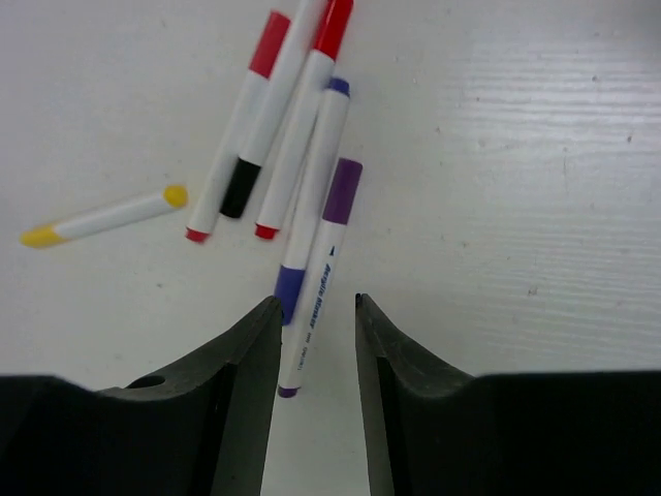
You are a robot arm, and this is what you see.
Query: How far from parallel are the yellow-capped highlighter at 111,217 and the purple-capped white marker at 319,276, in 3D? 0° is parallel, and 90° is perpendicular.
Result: 60°
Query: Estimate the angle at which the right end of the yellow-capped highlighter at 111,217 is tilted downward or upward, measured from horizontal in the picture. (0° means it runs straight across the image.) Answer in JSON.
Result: {"direction": "up", "degrees": 17}
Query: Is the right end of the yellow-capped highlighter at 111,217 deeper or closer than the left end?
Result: closer
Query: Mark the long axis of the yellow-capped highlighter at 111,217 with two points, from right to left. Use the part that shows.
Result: 187,194 and 22,243
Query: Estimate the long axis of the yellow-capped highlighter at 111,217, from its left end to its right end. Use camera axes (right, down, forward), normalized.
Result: [0.93, -0.20, -0.32]
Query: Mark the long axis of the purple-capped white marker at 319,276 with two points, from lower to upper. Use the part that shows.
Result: 284,397 and 352,160
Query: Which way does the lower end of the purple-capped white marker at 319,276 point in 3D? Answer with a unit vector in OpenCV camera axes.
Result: [-0.27, 0.94, 0.21]
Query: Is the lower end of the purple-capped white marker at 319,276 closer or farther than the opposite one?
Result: farther
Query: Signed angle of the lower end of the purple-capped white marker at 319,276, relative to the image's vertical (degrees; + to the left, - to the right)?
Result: 16
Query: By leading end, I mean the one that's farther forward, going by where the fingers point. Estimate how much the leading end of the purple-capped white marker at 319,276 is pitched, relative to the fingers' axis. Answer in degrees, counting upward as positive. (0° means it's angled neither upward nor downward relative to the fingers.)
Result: 53
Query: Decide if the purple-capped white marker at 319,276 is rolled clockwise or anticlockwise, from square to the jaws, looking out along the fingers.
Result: clockwise
